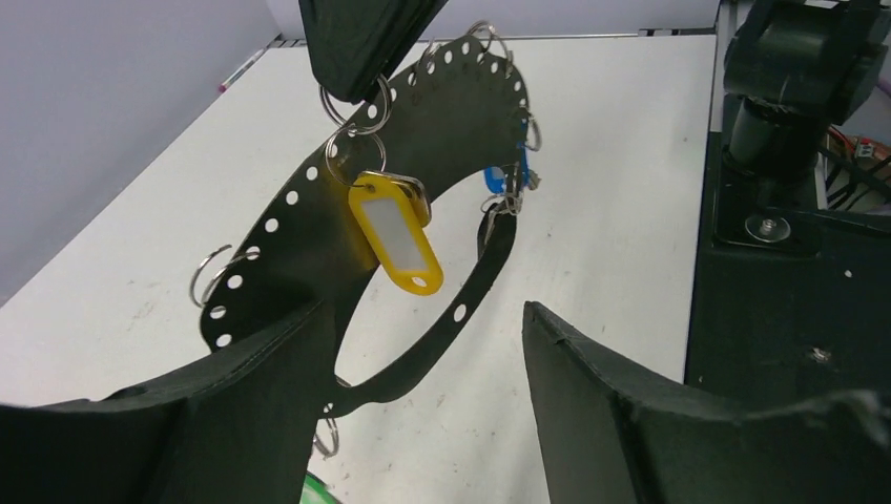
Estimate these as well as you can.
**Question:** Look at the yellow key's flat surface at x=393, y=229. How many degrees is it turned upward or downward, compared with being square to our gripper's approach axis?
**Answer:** 18 degrees up

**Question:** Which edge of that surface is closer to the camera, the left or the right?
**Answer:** Right

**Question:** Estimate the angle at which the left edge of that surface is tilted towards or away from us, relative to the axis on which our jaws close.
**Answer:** 17 degrees away

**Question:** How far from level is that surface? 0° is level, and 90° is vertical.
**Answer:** 69 degrees

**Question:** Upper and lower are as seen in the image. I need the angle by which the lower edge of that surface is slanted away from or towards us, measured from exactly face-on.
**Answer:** 31 degrees away

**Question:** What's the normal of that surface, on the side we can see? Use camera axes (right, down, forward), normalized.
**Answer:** x=-0.29, y=0.51, z=-0.81

